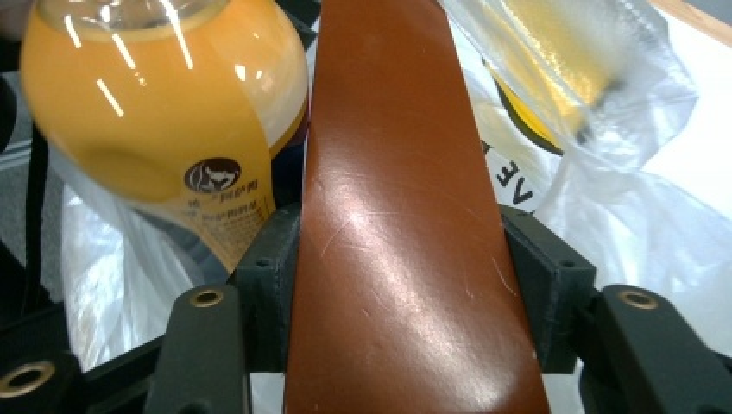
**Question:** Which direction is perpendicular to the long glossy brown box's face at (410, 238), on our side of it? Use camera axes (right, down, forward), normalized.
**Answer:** (0.06, -0.53, -0.85)

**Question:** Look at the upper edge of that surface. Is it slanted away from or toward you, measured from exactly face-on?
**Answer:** away

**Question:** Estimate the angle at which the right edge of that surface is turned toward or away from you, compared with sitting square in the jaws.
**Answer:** 3 degrees away

